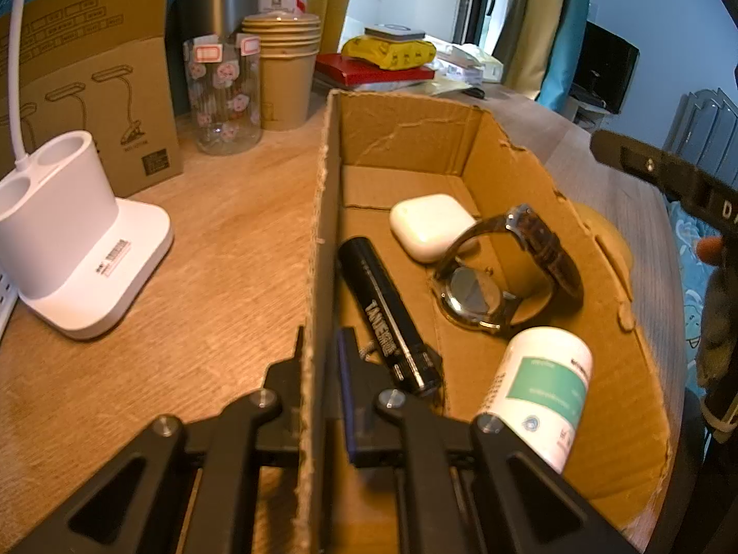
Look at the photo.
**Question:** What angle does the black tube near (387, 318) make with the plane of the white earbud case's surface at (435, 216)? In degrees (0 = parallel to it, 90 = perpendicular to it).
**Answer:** 5°

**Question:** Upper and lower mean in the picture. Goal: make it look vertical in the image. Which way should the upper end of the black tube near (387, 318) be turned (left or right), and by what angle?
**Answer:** turn it right by 26°

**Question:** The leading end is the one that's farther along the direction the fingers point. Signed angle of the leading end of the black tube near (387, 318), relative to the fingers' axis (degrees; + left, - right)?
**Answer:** 18

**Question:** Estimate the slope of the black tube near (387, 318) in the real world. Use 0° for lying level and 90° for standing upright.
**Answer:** 3°

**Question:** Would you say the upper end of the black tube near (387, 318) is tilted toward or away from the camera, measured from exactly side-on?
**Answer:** away from the camera

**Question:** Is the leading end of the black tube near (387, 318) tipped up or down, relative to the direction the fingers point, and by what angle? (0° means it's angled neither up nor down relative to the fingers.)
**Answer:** up by 30°

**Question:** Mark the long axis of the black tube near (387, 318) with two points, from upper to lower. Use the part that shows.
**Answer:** (348, 239) and (424, 397)

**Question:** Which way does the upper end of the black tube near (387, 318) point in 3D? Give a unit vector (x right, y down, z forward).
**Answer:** [-0.37, -0.73, 0.58]

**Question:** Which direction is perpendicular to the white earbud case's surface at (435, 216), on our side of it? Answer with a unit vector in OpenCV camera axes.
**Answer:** [0.10, -0.58, -0.81]

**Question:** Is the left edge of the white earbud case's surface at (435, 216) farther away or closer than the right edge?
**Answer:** closer

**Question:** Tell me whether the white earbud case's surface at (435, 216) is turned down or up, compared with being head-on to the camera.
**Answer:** up

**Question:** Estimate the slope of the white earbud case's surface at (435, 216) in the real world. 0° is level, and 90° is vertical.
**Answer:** 6°

